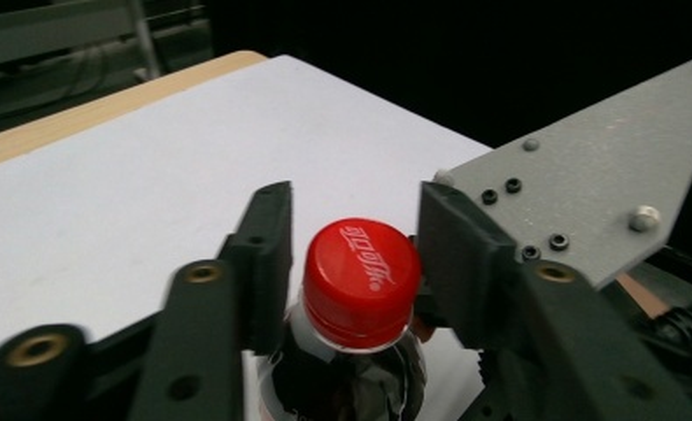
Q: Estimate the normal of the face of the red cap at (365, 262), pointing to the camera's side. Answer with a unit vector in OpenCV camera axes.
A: x=0.12, y=-0.68, z=-0.73
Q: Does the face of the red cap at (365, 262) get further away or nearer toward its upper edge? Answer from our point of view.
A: further away
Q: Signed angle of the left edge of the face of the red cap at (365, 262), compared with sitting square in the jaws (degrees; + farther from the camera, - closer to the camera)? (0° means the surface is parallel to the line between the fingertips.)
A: -5
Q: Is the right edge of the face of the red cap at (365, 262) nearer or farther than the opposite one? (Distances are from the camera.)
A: farther
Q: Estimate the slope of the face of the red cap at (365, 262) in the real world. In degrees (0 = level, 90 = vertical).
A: 1°
